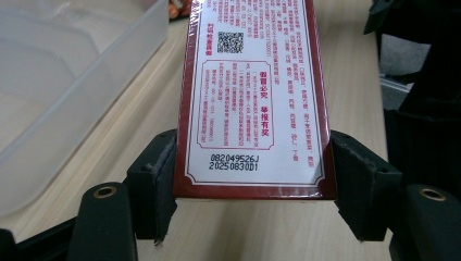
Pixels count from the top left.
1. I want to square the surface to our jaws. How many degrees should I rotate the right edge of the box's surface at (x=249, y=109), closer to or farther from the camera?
turn it 1 degree farther from the camera
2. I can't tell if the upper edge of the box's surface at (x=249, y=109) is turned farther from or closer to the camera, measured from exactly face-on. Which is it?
farther
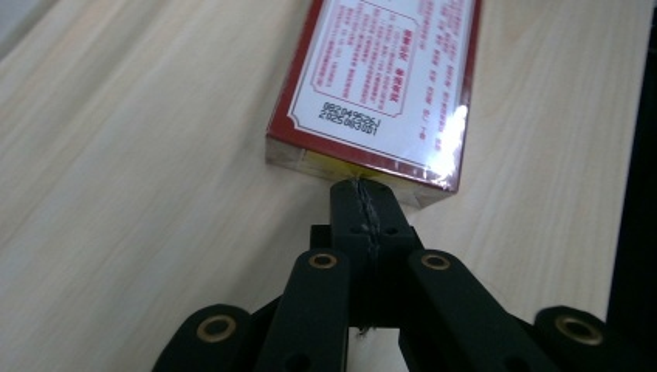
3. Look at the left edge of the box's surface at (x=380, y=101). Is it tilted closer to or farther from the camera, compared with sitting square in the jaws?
closer
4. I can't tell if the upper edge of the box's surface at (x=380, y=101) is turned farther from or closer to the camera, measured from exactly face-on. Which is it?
farther
